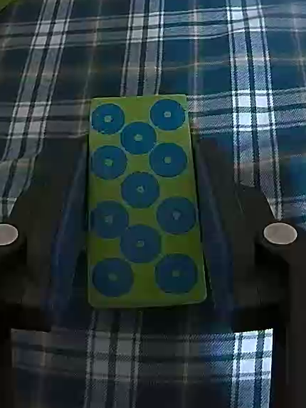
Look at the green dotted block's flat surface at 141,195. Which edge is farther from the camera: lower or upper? Upper.
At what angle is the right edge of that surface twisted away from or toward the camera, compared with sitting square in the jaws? Toward by 4°.
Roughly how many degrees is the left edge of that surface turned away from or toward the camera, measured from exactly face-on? Away by 4°.
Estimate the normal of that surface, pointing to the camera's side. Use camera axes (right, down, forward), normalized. [-0.04, -0.24, -0.97]
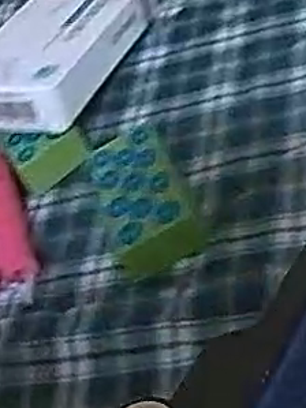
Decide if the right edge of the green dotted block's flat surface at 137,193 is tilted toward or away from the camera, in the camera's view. Toward.
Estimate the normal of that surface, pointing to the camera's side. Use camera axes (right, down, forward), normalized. [-0.44, -0.64, -0.63]
